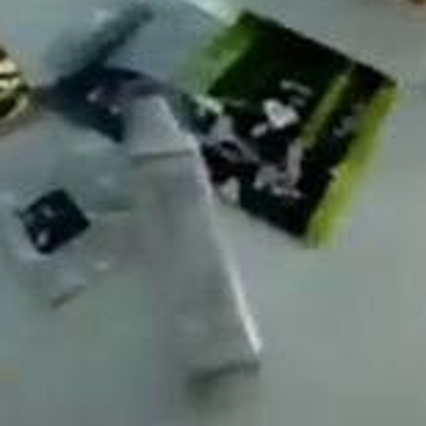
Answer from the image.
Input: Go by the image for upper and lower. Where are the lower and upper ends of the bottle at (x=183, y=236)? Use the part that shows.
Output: (x=225, y=374) and (x=146, y=97)
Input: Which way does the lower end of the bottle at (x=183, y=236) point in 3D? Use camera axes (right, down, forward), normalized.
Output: (0.26, 0.85, -0.46)
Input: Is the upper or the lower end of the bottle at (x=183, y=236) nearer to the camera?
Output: Lower.
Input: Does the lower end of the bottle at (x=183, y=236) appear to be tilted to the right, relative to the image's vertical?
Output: Yes.
